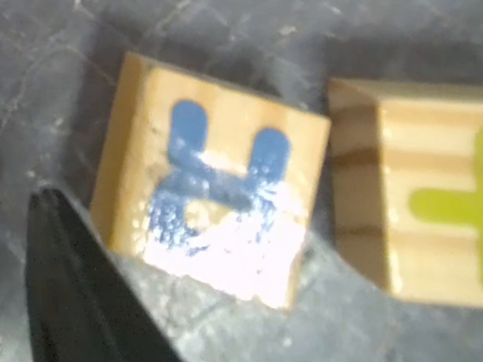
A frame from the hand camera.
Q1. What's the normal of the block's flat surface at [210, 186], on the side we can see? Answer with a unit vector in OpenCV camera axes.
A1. [0.39, 0.25, -0.89]

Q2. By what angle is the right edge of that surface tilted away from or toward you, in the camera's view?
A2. Away from me by 22 deg

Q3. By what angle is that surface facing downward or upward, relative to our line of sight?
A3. Downward by 16 deg

